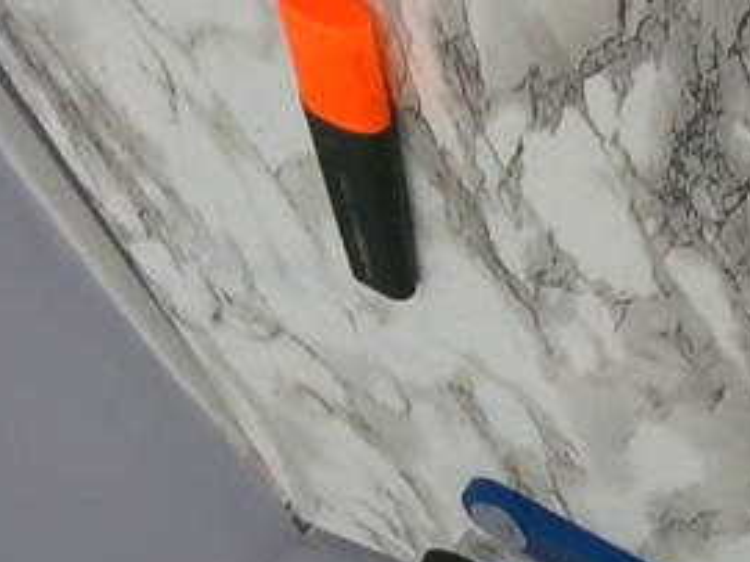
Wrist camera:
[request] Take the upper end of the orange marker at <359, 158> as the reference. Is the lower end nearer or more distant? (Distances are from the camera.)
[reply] More distant
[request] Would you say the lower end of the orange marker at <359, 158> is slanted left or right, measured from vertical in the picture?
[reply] Right
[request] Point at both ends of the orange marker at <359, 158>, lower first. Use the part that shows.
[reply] <390, 299> and <325, 1>
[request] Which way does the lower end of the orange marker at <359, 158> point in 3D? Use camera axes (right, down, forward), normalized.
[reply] x=0.11, y=0.67, z=0.74
